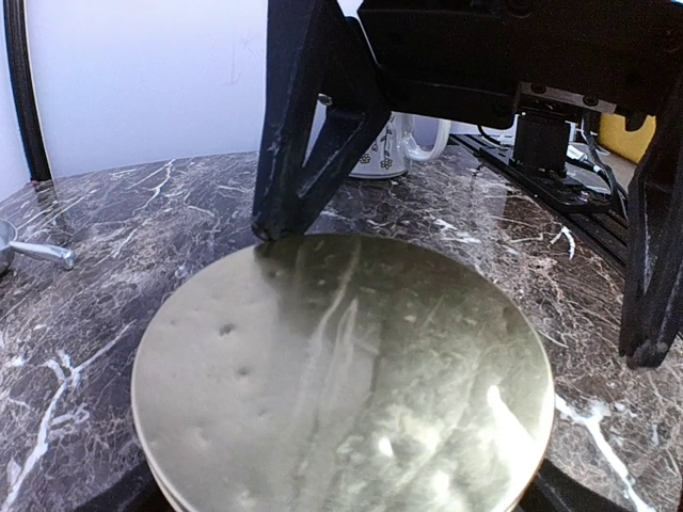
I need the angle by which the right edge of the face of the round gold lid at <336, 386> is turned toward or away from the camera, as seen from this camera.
Toward by 1 degree
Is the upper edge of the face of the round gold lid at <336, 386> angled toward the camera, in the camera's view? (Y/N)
N
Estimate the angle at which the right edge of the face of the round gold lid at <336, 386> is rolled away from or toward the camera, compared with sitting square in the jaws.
0 degrees
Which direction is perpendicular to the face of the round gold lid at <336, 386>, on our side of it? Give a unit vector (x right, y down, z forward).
x=0.00, y=-0.80, z=-0.60
